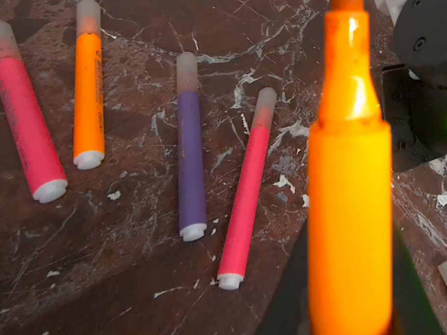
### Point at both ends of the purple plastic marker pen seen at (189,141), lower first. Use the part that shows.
(193,240) and (185,52)

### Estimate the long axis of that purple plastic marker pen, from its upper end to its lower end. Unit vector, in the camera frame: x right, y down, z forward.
x=0.15, y=0.92, z=-0.36

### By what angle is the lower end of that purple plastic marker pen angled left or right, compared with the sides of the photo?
2° right

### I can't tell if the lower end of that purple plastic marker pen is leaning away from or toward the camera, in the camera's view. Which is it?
toward

